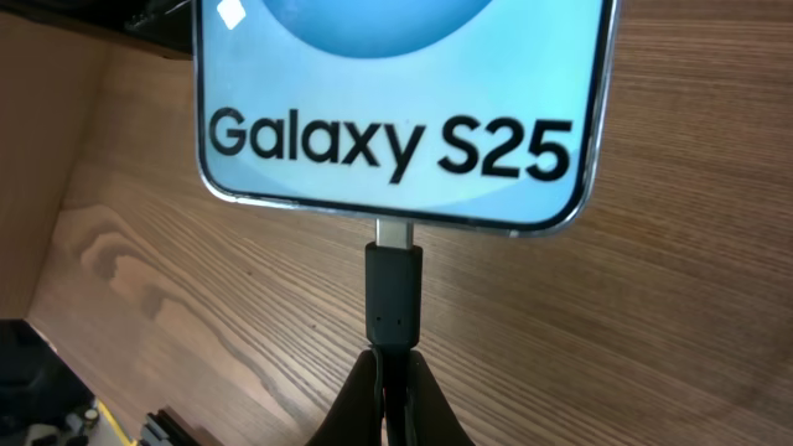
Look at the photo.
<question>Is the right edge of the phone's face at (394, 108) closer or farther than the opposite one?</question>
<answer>closer</answer>
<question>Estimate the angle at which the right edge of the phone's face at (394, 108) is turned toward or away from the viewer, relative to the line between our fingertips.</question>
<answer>toward by 16 deg</answer>
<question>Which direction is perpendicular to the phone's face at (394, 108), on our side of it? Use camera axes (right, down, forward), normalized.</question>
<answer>[-0.27, 0.17, -0.95]</answer>
